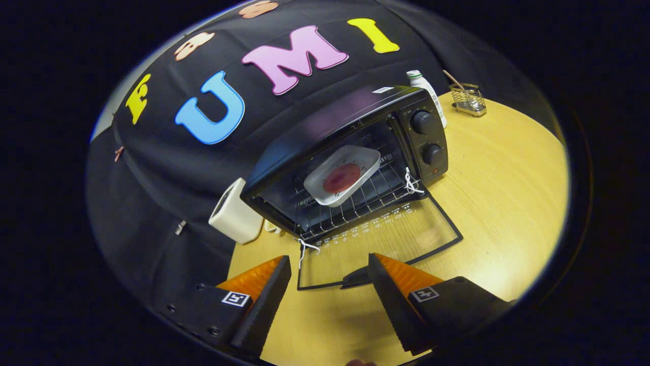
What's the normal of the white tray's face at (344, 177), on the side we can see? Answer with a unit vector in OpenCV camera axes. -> x=-0.57, y=-0.64, z=-0.52
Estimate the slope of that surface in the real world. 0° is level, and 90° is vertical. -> 2 degrees
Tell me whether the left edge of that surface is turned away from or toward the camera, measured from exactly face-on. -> away from the camera
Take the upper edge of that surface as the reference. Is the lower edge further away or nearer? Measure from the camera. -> nearer
